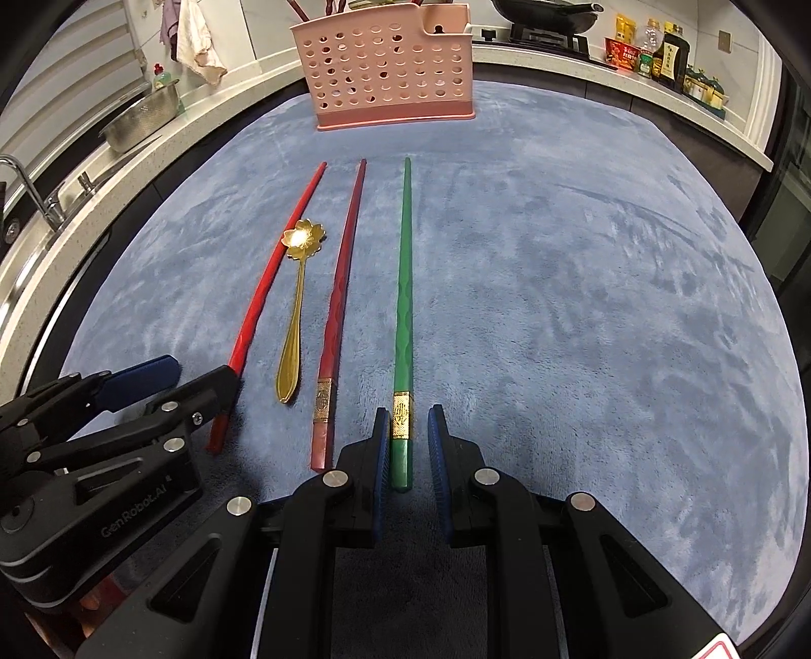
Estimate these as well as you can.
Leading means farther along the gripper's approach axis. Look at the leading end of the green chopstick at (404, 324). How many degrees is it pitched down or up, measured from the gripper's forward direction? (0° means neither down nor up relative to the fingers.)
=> up by 44 degrees
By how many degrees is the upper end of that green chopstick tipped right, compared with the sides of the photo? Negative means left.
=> 1
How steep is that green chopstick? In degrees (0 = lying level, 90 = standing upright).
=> 1 degree
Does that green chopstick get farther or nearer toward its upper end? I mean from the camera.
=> farther
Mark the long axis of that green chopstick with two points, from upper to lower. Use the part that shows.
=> (407, 157) and (401, 492)
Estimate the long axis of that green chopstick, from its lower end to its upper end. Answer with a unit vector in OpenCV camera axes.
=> [0.01, -0.84, 0.55]
